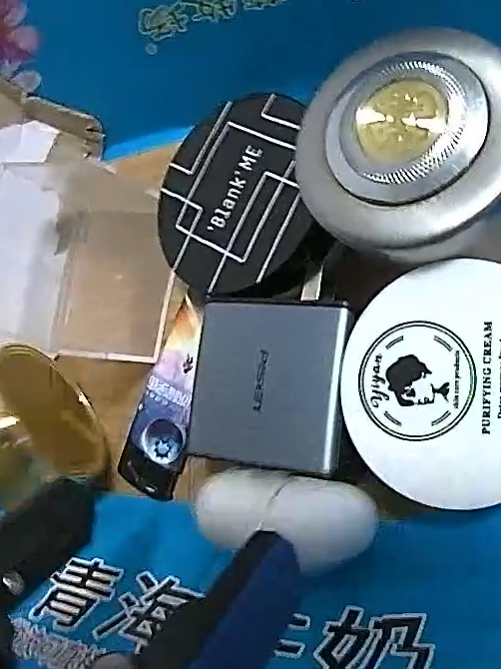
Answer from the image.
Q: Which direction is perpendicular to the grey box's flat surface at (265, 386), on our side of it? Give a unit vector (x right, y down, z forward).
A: [-0.54, -0.19, -0.82]
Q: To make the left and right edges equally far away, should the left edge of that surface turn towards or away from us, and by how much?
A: turn it towards us by 32°
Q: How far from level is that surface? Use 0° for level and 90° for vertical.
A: 5°
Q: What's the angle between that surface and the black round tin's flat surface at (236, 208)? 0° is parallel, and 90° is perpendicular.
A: 5°
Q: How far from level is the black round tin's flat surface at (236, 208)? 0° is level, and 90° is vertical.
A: 3°
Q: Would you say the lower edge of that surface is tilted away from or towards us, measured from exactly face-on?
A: towards
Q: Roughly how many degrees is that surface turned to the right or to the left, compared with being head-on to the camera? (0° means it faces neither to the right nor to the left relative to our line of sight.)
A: left by 34°
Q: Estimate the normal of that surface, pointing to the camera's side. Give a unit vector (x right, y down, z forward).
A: [-0.53, -0.11, -0.84]
